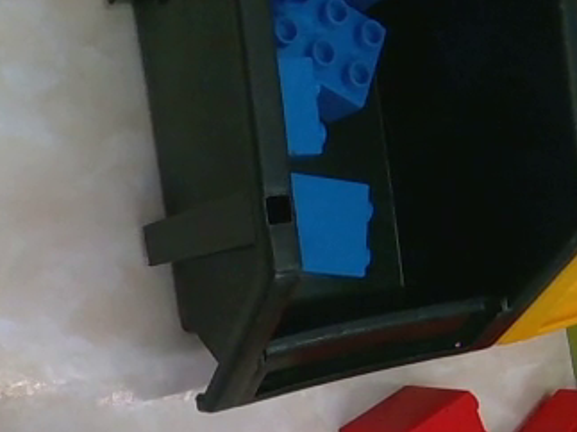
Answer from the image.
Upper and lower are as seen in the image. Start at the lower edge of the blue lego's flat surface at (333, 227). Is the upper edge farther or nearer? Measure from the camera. Farther
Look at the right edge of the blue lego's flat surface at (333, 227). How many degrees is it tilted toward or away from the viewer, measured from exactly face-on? Away by 37 deg
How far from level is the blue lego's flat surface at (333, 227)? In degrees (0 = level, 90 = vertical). 1 deg
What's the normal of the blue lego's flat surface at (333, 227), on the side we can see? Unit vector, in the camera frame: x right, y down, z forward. x=0.54, y=-0.15, z=-0.83
